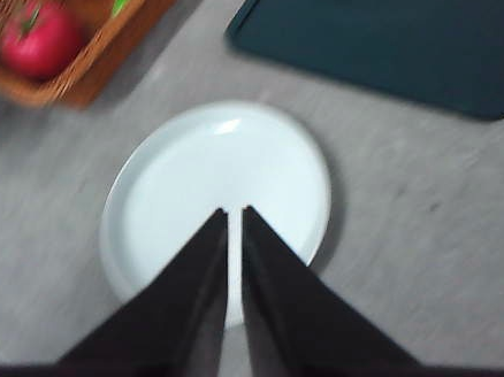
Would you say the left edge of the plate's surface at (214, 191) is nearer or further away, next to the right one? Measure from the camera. further away
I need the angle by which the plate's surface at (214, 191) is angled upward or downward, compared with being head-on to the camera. up by 25°
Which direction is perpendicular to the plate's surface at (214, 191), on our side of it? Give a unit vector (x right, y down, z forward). x=-0.29, y=-0.40, z=-0.87
